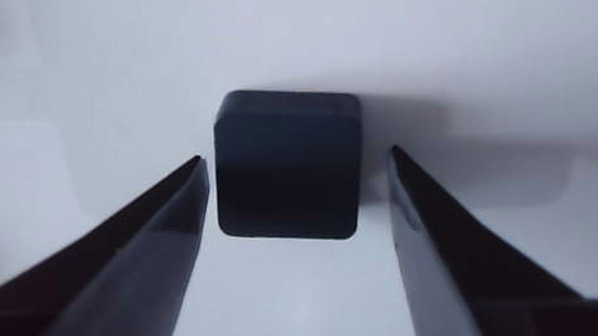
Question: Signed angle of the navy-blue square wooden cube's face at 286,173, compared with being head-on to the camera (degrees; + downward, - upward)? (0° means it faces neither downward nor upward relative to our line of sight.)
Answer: 27

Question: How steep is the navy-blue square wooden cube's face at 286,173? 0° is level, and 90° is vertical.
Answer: 9°.

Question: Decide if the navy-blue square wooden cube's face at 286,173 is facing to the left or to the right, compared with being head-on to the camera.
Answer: Left.

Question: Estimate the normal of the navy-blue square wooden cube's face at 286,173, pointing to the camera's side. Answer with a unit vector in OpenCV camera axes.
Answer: (-0.16, 0.44, -0.88)

